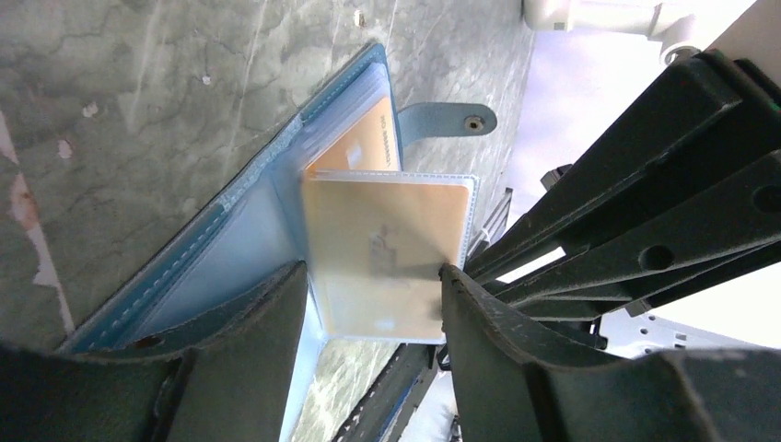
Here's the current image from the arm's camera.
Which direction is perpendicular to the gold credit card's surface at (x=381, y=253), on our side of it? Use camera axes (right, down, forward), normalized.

x=-0.08, y=0.56, z=-0.83

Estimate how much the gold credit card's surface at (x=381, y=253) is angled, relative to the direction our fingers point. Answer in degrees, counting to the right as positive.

-4

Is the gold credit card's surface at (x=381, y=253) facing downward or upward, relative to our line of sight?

down

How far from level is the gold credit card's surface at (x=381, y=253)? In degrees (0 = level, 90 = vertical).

68°

